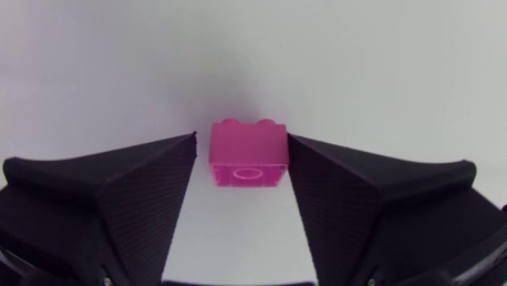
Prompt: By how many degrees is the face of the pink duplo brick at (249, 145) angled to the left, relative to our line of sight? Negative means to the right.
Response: -1

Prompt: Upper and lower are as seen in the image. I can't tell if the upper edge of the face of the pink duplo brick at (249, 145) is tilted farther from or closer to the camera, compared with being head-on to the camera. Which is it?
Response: Farther

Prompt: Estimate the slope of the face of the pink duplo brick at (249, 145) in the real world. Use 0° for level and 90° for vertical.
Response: 21°

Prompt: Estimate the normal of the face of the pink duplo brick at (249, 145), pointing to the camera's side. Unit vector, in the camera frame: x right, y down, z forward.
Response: x=0.03, y=-0.26, z=-0.97

